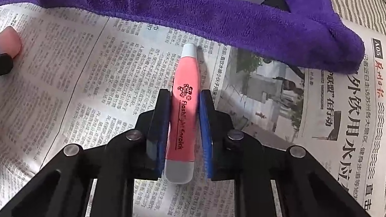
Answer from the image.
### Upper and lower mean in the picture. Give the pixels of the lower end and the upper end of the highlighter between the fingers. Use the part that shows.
(178, 184) and (189, 43)

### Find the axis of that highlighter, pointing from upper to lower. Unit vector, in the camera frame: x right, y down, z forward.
x=-0.06, y=0.98, z=-0.19

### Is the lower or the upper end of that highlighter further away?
the upper end

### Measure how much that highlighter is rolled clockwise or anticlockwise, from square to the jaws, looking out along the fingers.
6 deg clockwise

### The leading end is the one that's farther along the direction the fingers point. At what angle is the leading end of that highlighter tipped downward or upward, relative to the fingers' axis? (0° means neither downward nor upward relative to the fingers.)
46 deg upward

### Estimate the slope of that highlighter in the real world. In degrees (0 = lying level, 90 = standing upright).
0 deg

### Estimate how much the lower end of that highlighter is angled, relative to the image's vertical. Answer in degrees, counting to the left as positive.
4

